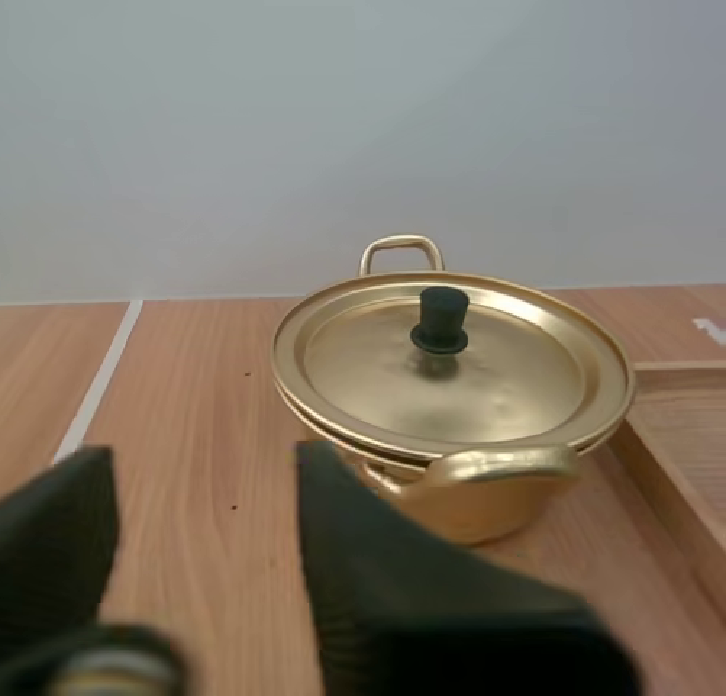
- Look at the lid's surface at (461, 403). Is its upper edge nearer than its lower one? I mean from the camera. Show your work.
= Normal (right, down, forward): [0.01, -0.86, -0.52]
Result: no
